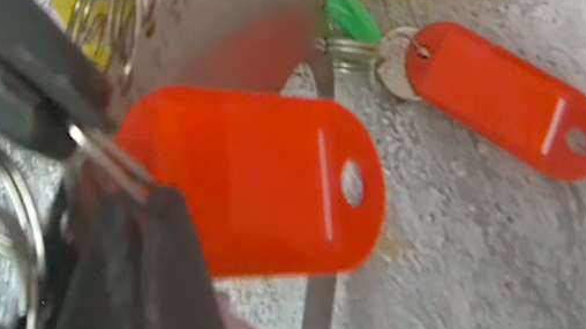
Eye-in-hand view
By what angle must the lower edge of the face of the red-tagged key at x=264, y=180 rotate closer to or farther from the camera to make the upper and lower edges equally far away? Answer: turn it 5° farther from the camera
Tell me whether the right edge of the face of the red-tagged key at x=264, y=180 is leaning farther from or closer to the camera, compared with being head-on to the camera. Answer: farther
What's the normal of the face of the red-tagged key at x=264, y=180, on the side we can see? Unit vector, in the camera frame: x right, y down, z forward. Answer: (0.69, -0.08, -0.72)
